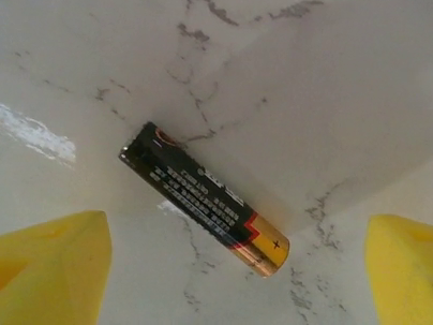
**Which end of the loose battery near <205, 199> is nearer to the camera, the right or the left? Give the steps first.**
Ends: right <282, 266>; left <132, 137>
Axis, left to right (right, down, forward): [0.73, 0.63, 0.26]
Result: left

